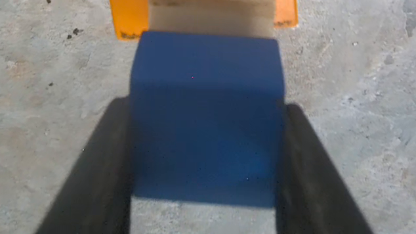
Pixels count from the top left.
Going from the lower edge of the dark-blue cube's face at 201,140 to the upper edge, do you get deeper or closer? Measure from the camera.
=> Closer
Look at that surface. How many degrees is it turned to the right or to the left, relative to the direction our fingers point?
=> 3° left
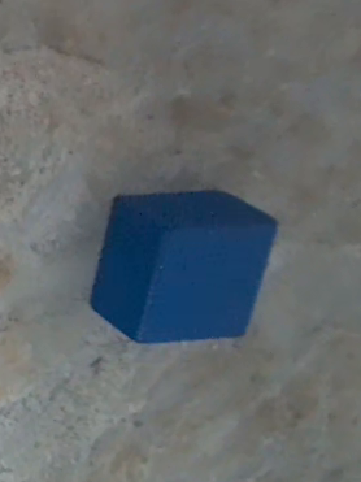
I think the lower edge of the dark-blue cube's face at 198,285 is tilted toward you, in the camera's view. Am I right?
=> No
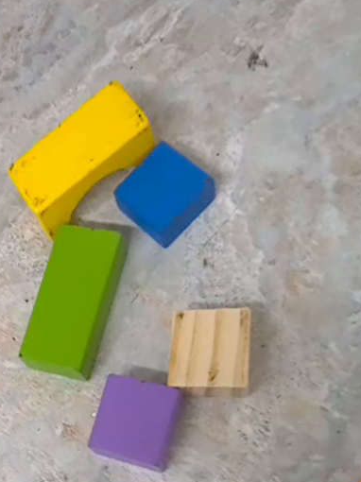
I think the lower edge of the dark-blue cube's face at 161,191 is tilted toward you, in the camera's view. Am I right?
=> Yes
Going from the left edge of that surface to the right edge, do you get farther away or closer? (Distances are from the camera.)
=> Closer
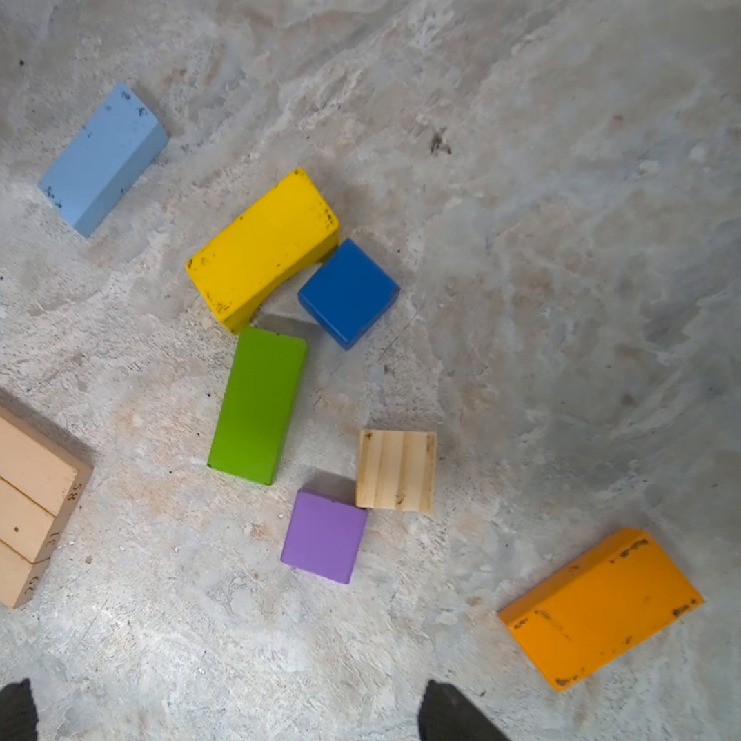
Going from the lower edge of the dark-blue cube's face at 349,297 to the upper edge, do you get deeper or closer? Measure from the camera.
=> Deeper
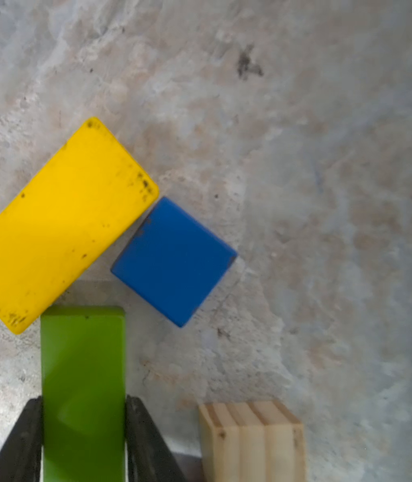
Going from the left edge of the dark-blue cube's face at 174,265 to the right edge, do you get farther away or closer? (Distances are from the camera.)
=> Farther away
